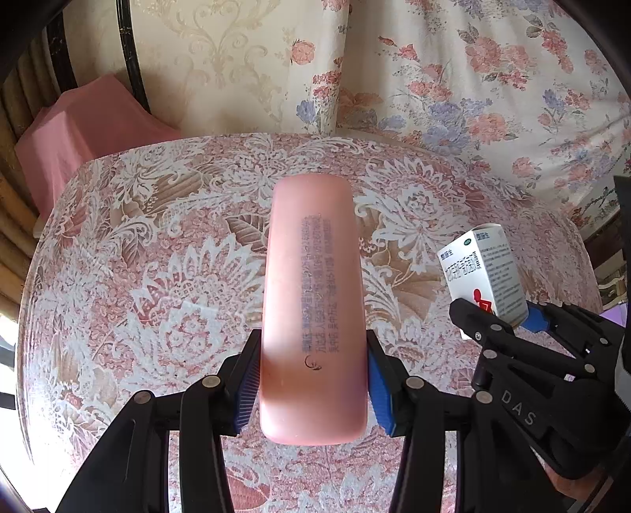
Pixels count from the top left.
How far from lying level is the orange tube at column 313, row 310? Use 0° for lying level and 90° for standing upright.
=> 3°
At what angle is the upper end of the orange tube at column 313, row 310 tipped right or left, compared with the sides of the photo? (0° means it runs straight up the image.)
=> 0°
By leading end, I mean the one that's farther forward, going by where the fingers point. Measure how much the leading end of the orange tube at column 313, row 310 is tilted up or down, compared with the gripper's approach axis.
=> 54° up
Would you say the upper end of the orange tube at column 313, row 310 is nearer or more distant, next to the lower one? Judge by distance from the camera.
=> more distant
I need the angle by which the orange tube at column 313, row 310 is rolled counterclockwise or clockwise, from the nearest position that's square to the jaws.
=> 0°
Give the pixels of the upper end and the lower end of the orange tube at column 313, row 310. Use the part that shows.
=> column 313, row 174 and column 313, row 445
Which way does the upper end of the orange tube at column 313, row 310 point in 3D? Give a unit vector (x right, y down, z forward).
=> (-0.01, -0.91, 0.41)
